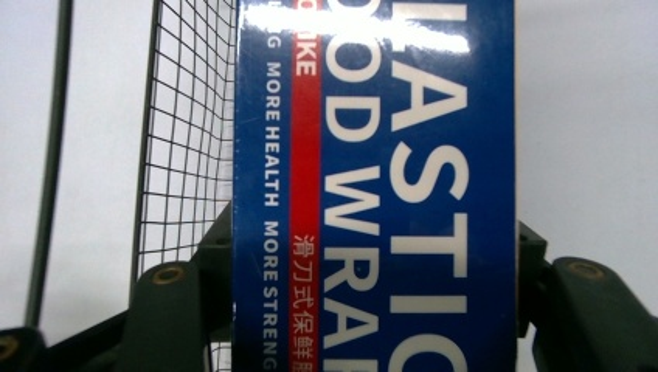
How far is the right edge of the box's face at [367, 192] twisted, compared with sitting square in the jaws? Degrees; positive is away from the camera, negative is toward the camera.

-1

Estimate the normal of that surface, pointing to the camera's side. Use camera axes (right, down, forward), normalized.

(-0.01, -0.01, -1.00)

